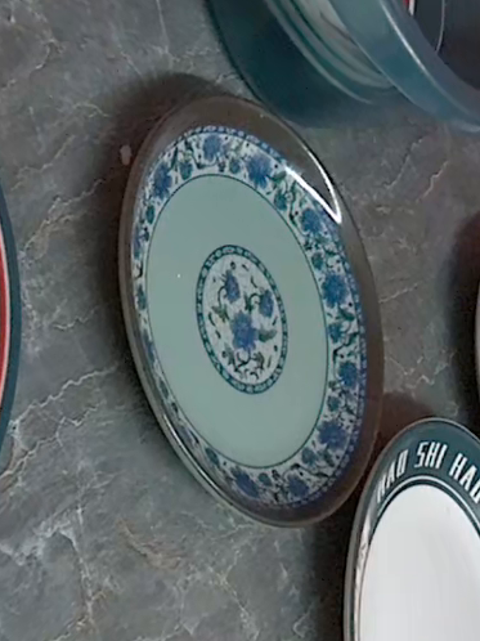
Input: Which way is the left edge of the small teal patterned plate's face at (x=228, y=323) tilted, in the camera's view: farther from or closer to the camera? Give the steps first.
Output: Normal (right, down, forward): x=0.77, y=-0.21, z=-0.60
Result: Closer to the camera
